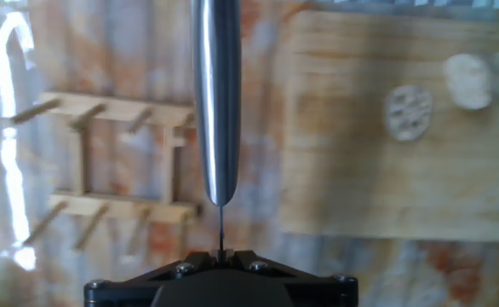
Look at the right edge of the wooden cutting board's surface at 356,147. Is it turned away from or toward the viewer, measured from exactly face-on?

away from the viewer

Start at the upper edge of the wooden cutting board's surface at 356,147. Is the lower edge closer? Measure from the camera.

no

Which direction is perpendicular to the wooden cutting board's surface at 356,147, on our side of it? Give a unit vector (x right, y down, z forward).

(0.07, 0.31, -0.95)

